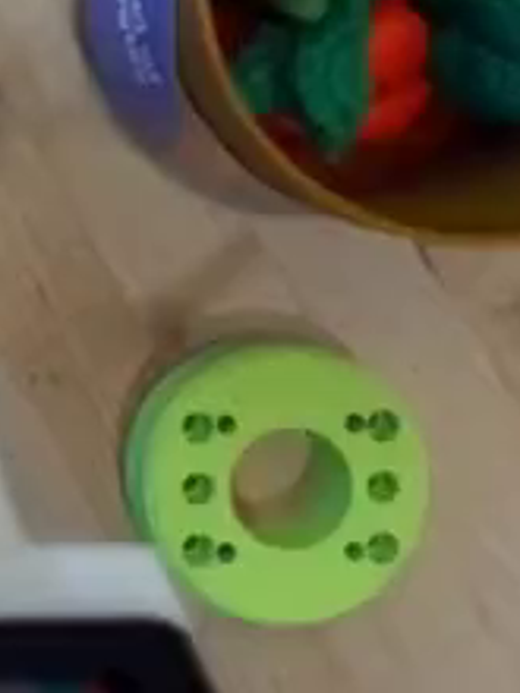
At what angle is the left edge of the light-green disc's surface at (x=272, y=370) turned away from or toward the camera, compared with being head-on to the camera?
29 degrees toward
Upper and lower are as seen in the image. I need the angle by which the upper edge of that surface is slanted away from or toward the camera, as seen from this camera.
13 degrees toward
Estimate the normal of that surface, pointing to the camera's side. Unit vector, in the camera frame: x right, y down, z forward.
[0.47, 0.19, -0.86]
